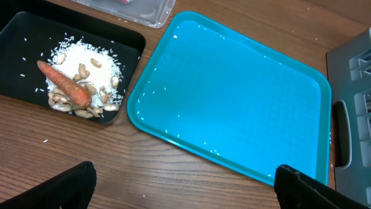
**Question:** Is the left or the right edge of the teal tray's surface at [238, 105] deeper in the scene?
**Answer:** Right.

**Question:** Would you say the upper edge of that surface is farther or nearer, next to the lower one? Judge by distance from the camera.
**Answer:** Farther.

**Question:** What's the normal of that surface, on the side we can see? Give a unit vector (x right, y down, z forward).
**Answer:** x=0.22, y=-0.34, z=-0.91

